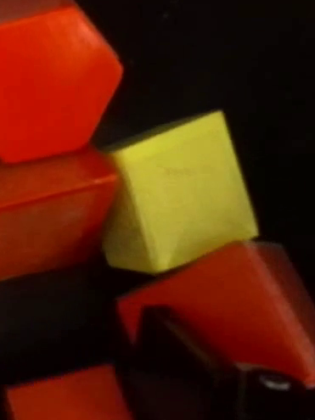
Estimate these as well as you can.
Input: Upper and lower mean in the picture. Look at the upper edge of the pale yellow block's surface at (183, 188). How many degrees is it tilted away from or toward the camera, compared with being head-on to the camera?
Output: Away by 7°.
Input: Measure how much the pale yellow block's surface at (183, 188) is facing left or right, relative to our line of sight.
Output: Right by 32°.
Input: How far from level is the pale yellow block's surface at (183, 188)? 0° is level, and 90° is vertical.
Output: 12°.
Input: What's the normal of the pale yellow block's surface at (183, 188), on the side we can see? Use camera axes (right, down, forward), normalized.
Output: [0.50, -0.08, -0.86]
